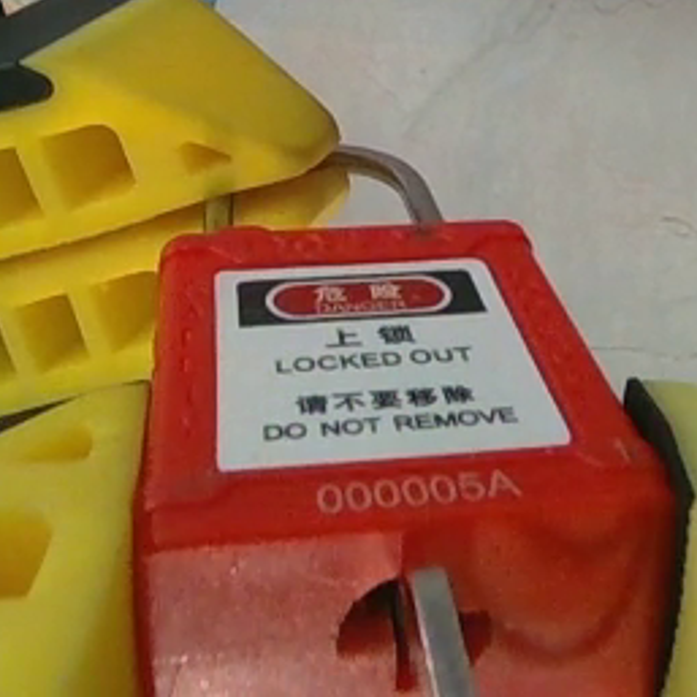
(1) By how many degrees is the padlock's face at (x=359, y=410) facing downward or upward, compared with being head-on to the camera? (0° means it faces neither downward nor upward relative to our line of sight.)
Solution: up by 50°
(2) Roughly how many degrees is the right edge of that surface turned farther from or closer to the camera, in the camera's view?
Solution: 0°
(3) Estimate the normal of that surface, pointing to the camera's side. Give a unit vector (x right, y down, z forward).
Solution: (0.00, -0.80, -0.60)
